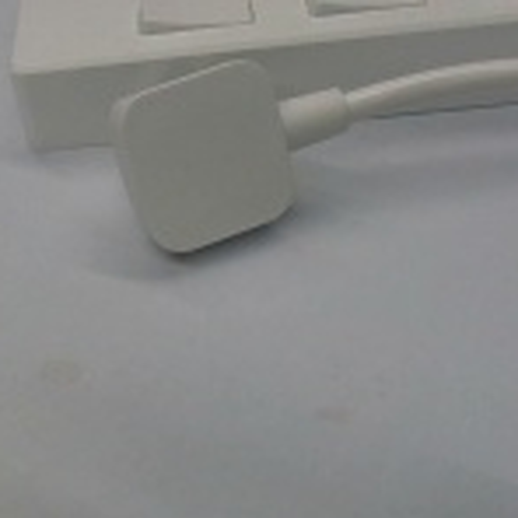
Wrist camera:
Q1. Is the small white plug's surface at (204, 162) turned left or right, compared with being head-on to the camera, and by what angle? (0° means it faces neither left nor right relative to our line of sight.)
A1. 15° right.

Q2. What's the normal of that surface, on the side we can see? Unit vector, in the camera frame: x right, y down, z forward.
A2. [0.32, 0.25, -0.92]

